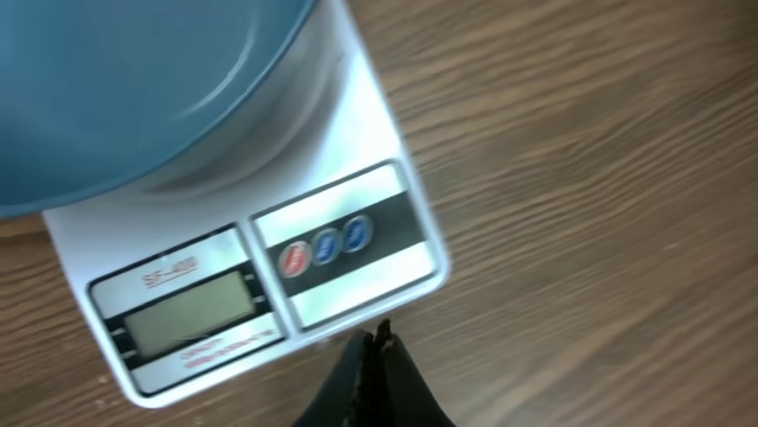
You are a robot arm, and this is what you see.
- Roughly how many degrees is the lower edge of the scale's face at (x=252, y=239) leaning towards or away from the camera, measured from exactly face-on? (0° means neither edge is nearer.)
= 7 degrees away
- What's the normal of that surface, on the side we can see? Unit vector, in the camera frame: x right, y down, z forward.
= (0.09, 0.05, -0.99)
